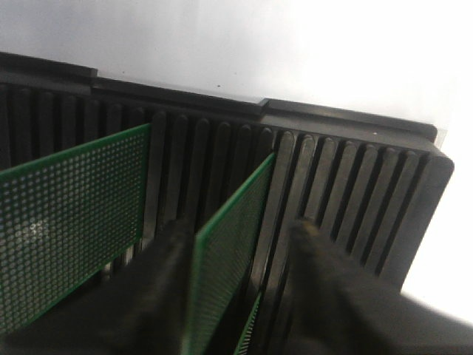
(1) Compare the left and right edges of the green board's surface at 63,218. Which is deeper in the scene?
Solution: right
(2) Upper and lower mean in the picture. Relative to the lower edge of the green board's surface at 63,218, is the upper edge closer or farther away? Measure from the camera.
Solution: closer
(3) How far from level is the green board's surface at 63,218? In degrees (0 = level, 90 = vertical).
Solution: 68 deg
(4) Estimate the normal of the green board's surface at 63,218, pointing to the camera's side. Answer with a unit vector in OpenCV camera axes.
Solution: x=0.90, y=0.31, z=-0.30
